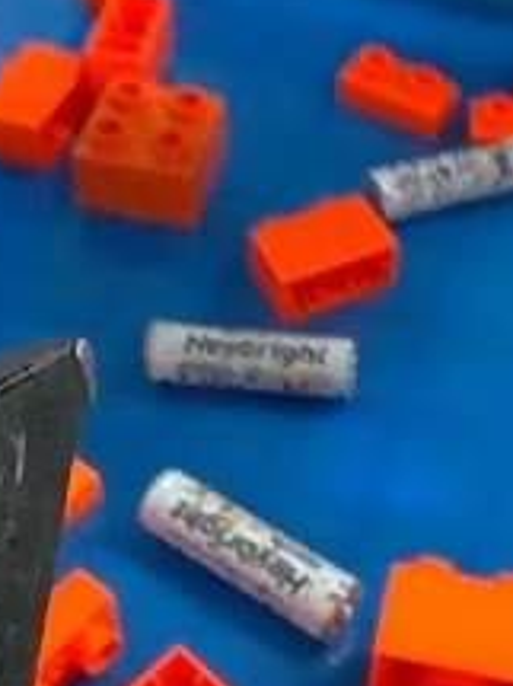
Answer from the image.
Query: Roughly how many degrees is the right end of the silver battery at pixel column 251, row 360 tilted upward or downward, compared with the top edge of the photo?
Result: 6 degrees down
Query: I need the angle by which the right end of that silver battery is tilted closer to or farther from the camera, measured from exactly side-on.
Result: 5 degrees closer
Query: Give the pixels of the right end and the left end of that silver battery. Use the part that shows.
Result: column 357, row 370 and column 143, row 349
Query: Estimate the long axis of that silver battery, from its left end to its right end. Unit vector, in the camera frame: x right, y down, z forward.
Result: (0.99, 0.10, -0.08)
